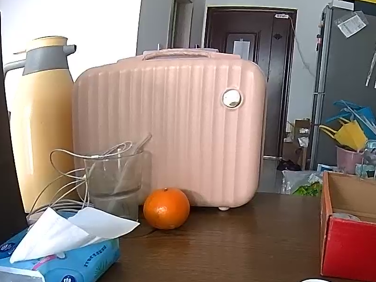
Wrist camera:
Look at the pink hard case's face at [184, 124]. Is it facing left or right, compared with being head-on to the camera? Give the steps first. Normal (right, down, forward): (-0.18, 0.16, -0.97)
Result: left
